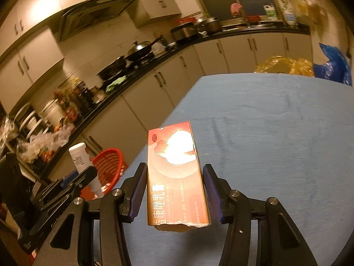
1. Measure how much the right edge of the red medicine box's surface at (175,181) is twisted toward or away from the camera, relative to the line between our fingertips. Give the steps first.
Normal (right, down, forward): [-0.18, -0.63, -0.75]
Line between the fingertips: [1.00, 0.00, 0.02]
Result: 11 deg toward
